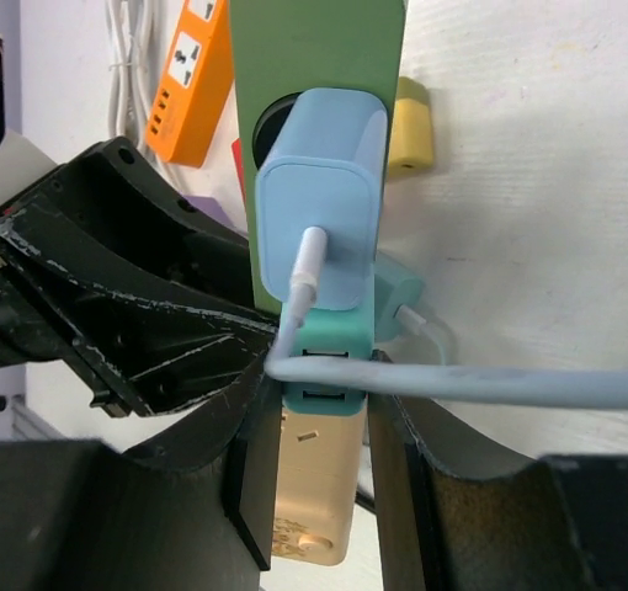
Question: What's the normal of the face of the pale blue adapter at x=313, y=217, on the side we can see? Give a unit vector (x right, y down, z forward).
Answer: (-0.12, 0.59, -0.80)

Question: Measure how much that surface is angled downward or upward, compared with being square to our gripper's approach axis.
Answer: upward by 13 degrees

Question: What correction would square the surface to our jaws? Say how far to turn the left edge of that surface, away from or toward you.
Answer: turn it toward me by 5 degrees

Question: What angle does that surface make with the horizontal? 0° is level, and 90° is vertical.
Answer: 46 degrees

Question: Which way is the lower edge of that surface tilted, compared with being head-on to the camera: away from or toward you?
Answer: away from me

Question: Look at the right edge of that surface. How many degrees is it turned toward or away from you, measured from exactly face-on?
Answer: toward me by 8 degrees

